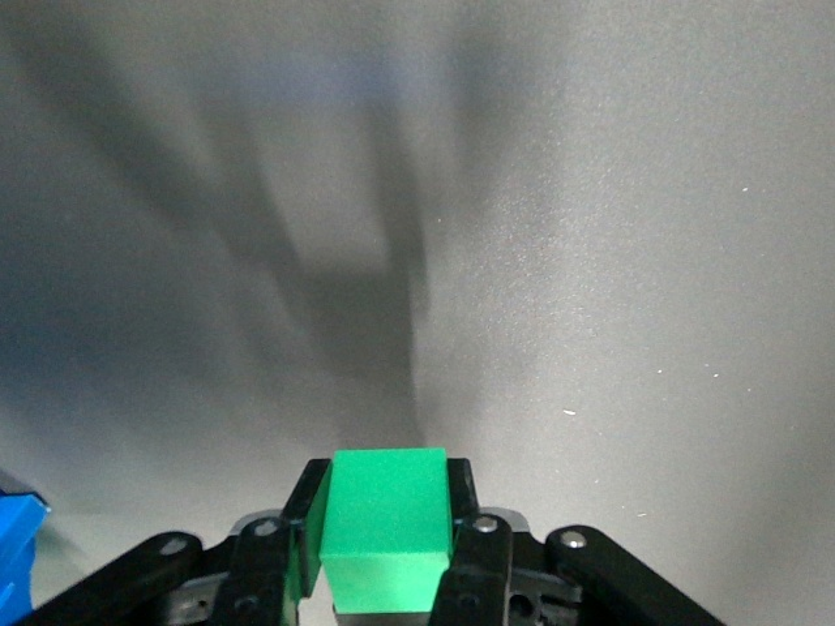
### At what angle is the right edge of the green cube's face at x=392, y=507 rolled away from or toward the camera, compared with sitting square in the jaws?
0 degrees

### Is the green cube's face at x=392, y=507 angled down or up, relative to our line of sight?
up

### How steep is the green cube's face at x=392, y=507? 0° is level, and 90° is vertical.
89 degrees

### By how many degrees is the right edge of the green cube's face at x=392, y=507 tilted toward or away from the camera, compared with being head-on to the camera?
toward the camera by 4 degrees

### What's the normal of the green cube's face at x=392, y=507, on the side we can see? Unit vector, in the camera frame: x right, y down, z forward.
[-0.02, -0.79, -0.61]

